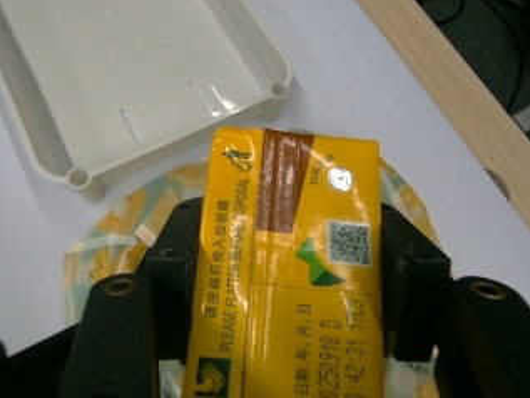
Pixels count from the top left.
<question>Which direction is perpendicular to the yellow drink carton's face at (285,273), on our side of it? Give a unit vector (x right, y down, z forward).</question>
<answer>(0.07, -0.33, -0.94)</answer>
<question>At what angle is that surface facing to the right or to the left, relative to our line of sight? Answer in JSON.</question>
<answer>{"direction": "right", "degrees": 7}</answer>
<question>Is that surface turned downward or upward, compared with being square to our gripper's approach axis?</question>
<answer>Up</answer>
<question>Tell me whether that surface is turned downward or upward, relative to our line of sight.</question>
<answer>Up</answer>
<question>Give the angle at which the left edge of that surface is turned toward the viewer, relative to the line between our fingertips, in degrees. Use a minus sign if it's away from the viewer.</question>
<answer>0</answer>
